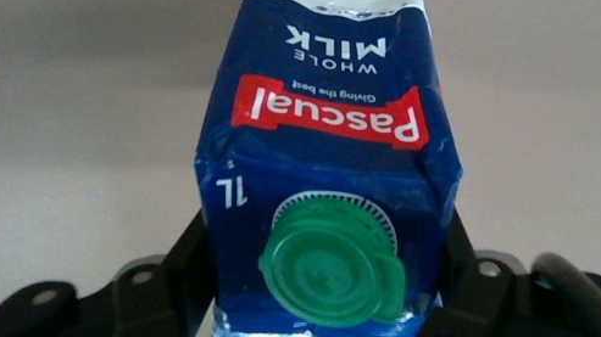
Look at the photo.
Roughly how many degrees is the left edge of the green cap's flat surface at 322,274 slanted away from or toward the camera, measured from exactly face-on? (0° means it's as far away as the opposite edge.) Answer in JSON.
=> {"direction": "away", "degrees": 14}
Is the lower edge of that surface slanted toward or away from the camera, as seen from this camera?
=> away
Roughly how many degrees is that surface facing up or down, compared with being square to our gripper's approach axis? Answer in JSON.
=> {"direction": "down", "degrees": 9}
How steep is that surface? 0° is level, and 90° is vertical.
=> 18°
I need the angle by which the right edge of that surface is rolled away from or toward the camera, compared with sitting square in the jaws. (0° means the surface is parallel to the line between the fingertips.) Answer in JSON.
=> {"direction": "toward", "degrees": 8}
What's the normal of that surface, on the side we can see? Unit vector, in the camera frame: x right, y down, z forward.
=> [-0.23, 0.49, -0.84]
